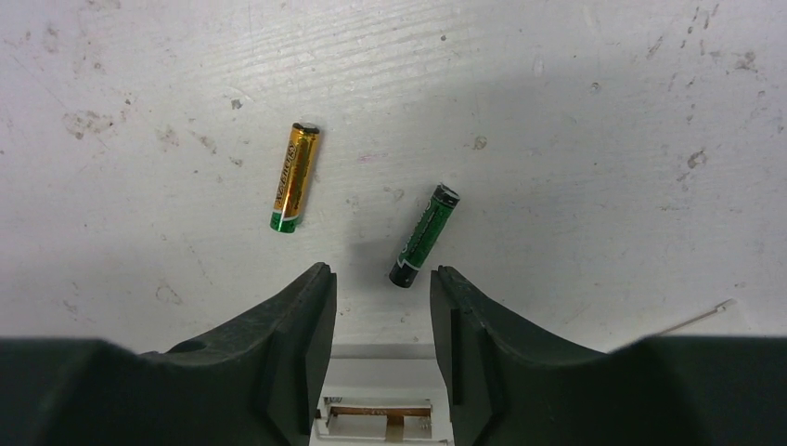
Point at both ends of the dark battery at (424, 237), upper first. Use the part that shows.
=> (451, 188) and (396, 285)
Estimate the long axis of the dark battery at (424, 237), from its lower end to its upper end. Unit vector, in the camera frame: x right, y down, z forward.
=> x=0.44, y=-0.84, z=-0.31
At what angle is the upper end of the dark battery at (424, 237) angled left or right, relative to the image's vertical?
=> 29 deg right
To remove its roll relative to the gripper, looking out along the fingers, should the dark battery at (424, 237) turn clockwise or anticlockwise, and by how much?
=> turn it 29 deg anticlockwise
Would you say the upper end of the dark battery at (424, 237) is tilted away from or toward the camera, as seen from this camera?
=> toward
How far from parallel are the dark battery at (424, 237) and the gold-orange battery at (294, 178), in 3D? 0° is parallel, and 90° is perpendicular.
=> 11 deg
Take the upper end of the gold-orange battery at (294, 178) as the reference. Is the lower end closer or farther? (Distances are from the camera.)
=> farther
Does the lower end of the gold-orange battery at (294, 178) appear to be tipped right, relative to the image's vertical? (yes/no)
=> no
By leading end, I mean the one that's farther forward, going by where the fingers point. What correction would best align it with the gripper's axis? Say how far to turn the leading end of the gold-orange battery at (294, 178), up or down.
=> turn it 59 deg down
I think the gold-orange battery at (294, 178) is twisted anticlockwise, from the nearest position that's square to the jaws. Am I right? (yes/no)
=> no
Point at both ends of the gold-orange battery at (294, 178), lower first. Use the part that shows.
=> (283, 232) and (306, 122)
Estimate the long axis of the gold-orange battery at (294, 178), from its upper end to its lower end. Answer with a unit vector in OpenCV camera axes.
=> x=-0.27, y=0.91, z=0.31
